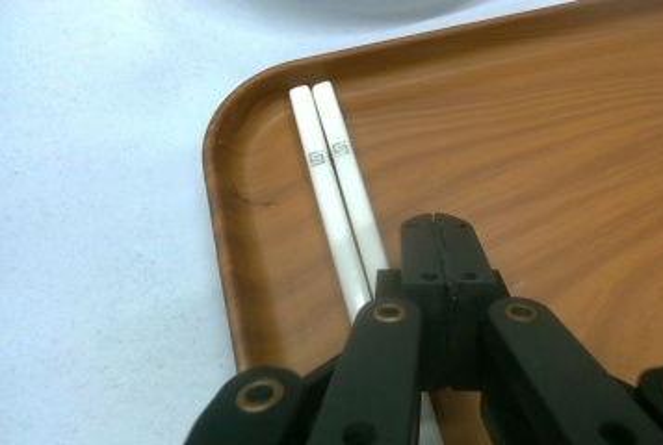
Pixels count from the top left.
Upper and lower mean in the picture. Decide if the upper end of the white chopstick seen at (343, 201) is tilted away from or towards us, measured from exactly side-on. Away from us.
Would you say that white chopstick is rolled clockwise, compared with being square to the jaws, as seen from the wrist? No.
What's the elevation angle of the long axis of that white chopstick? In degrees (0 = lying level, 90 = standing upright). 2 deg.
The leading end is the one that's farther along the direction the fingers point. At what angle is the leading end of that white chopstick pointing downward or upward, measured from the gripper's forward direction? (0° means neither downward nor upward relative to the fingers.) Upward by 48 deg.
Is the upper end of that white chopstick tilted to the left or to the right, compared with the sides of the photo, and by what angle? To the left by 15 deg.
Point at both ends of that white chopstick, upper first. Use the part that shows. (311, 84) and (373, 313)
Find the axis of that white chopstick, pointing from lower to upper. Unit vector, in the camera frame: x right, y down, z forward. x=-0.22, y=-0.88, z=0.43
